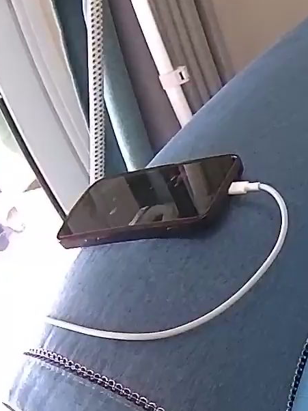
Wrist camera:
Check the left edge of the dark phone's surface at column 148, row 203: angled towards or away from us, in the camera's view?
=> away from us
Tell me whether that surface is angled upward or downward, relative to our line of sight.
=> upward
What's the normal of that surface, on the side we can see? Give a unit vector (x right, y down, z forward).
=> x=-0.45, y=-0.75, z=-0.49
